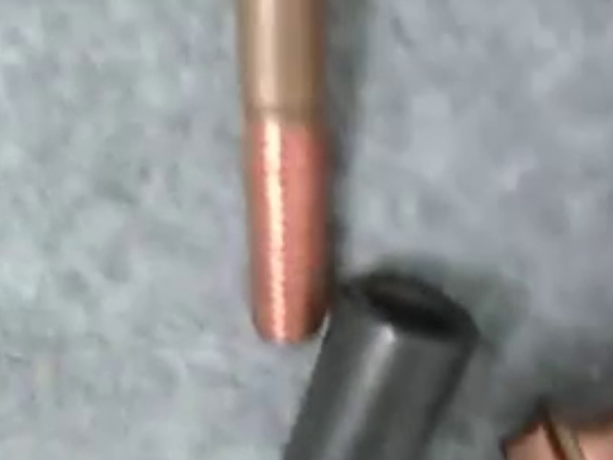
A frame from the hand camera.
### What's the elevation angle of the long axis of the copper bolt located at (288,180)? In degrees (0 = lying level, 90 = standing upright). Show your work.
Ends: lower (291,341); upper (283,0)
Axis, upper to lower (right, down, forward): [0.01, 0.93, 0.37]
Up: [-0.06, 0.32, -0.94]
Result: 3°

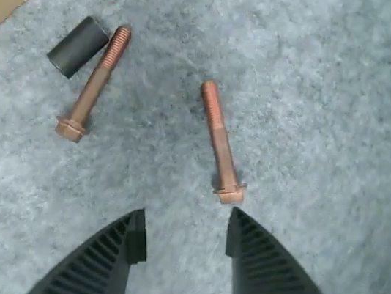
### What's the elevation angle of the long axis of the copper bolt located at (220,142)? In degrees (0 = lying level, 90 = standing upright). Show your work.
Ends: upper (207,80); lower (232,203)
Axis, lower to upper (right, down, forward): [-0.20, -0.98, 0.09]
Up: [0.17, -0.04, -0.98]
Result: 5°

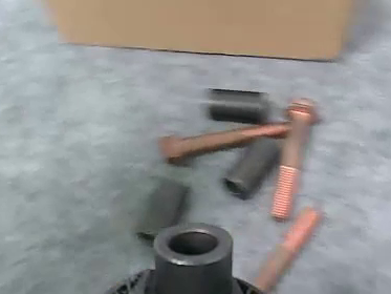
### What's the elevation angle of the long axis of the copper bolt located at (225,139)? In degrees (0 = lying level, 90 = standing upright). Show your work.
Ends: right (290,126); left (160,152)
Axis, left to right (right, down, forward): [0.97, -0.20, 0.16]
Up: [-0.08, -0.56, -0.82]
Result: 6°

